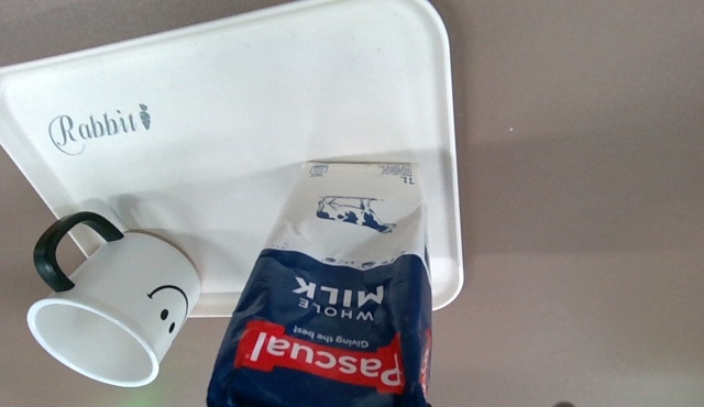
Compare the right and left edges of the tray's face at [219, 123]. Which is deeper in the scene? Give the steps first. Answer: Normal (right, down, forward): (-0.17, 0.53, -0.83)
Result: left
